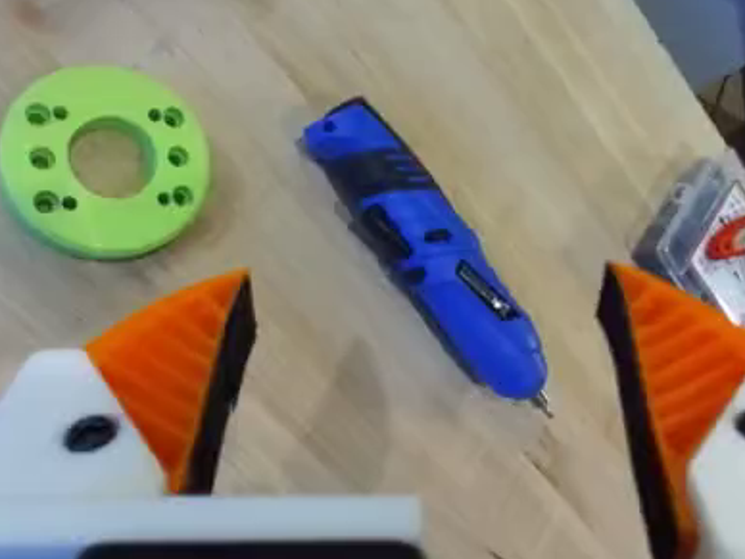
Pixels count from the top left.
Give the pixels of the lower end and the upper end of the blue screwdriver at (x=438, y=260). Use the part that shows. (x=543, y=418) and (x=335, y=107)
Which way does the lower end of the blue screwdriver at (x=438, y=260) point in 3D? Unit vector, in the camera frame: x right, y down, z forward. (0.56, 0.80, 0.22)
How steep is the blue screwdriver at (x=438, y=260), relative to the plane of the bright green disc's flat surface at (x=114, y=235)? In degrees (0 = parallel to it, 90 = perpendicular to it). 1 degree.
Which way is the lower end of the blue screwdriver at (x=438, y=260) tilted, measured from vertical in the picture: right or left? Right.
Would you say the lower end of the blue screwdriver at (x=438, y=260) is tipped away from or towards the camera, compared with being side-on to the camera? Away.
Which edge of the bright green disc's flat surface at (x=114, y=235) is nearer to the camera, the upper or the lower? The lower edge.
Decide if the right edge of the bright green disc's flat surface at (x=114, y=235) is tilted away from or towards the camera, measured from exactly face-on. Away.
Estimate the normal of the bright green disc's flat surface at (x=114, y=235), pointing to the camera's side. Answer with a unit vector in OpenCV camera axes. (0.52, -0.11, -0.85)
